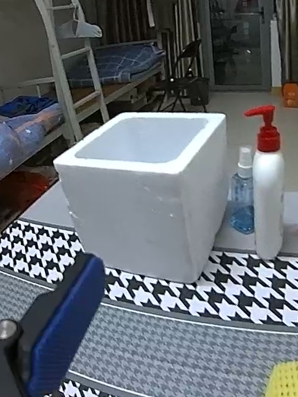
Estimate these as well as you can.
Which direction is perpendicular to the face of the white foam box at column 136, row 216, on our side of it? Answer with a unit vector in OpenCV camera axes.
x=-0.43, y=0.53, z=-0.73
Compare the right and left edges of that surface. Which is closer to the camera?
the right edge
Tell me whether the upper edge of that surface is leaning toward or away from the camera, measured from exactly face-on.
toward the camera
